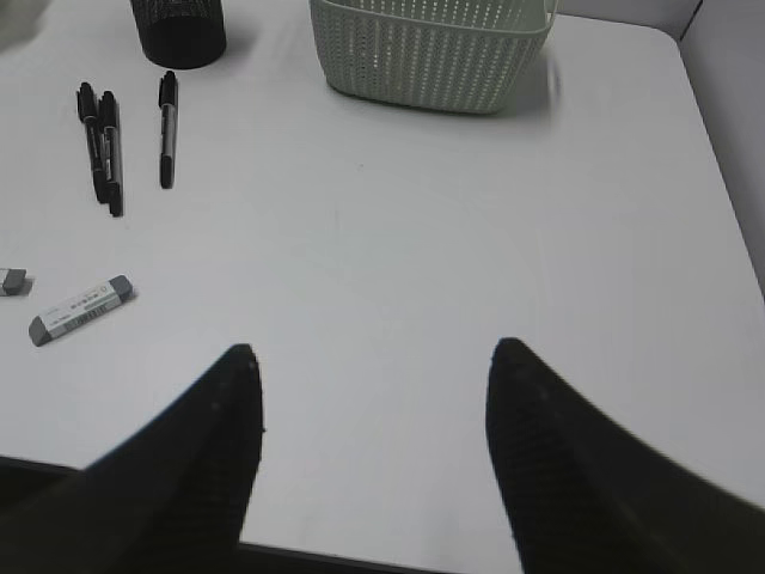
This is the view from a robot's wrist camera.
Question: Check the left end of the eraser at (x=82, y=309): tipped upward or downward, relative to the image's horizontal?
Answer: downward

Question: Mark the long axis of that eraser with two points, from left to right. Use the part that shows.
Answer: (x=30, y=337) and (x=130, y=283)

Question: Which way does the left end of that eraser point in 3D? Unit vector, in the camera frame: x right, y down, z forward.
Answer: (-0.75, 0.51, -0.42)

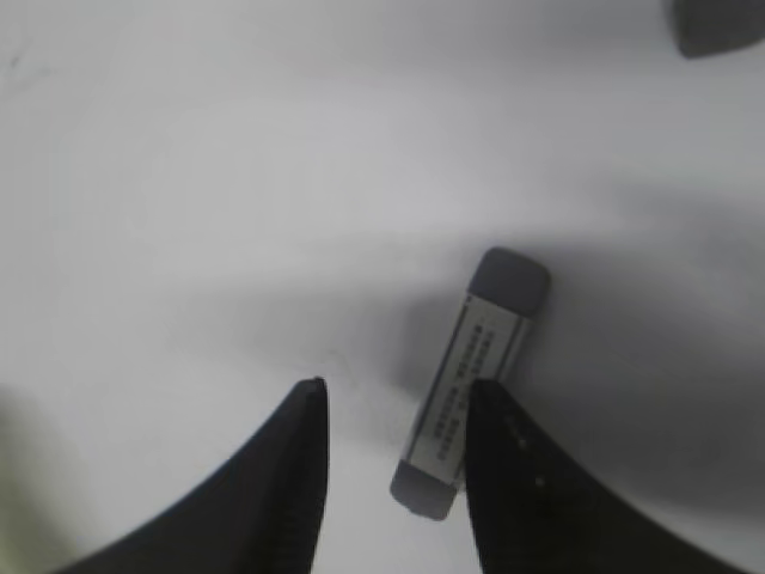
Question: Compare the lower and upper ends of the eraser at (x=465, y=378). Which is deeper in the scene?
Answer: the lower end

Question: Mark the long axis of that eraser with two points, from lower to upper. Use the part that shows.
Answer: (x=402, y=506) and (x=524, y=257)

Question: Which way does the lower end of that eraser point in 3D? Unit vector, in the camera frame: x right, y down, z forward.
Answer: (-0.37, 0.88, 0.31)

